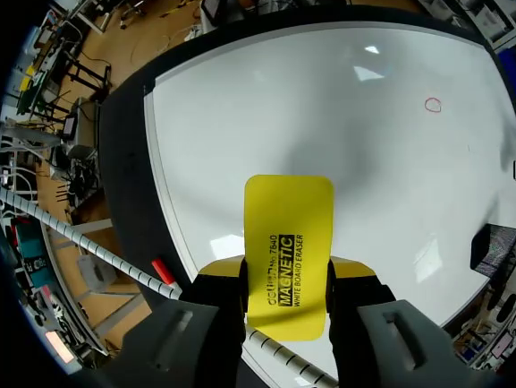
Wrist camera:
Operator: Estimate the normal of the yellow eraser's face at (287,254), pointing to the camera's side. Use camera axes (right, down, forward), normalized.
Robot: x=-0.14, y=-0.03, z=-0.99
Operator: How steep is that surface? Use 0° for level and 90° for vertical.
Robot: 5 degrees
